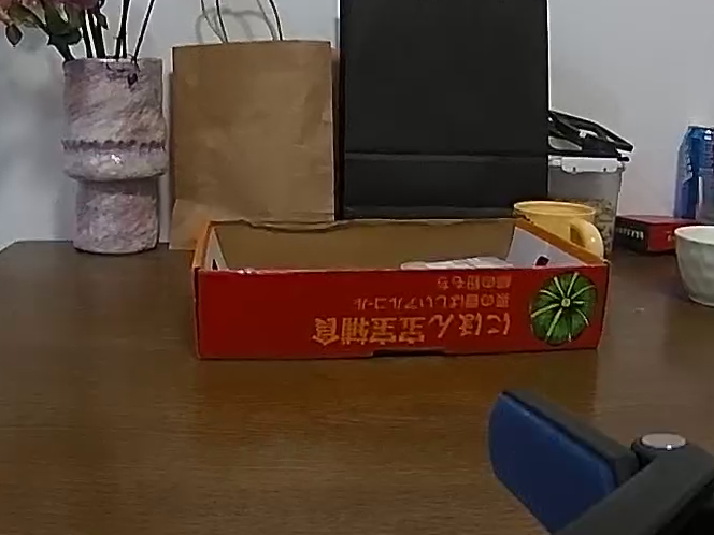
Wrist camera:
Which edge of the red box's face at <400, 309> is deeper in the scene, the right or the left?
right
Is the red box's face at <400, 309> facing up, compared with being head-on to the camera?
no
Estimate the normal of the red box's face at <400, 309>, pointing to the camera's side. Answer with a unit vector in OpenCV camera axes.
(0.14, 0.25, -0.96)
